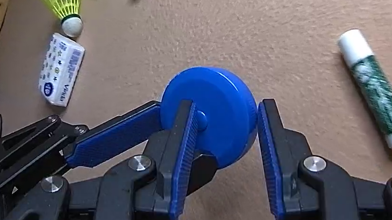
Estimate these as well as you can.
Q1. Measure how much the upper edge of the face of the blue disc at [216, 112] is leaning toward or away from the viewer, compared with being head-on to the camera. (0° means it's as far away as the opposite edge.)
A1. Toward by 3 degrees.

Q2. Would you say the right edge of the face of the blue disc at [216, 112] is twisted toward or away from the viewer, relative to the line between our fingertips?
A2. Toward.

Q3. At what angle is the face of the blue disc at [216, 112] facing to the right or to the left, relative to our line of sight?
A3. Left by 29 degrees.

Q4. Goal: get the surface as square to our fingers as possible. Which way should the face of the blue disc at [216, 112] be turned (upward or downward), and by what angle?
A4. Turn it down by 27 degrees.

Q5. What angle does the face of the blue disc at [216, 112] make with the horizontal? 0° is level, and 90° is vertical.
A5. 9 degrees.

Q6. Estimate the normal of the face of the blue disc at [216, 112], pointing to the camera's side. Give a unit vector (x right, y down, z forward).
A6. x=-0.54, y=0.04, z=-0.84

